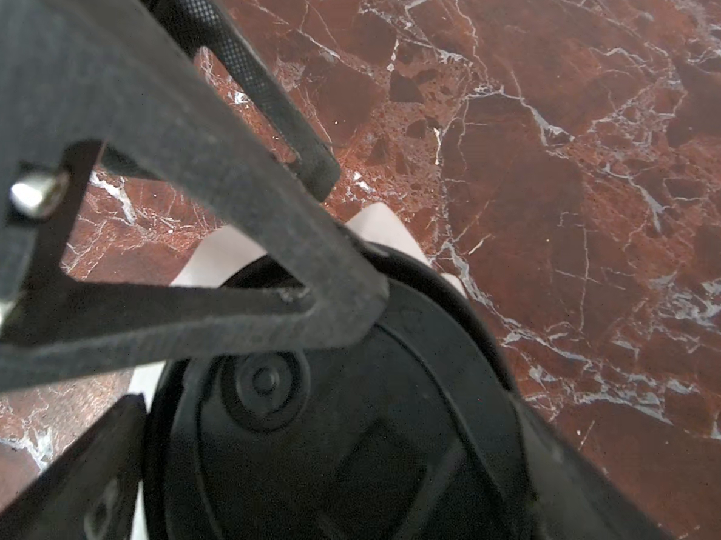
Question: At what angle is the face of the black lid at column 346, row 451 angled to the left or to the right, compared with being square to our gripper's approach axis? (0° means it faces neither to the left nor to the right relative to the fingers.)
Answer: 6 degrees to the left

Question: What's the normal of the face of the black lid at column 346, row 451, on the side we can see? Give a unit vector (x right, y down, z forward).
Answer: [0.02, -0.06, -1.00]

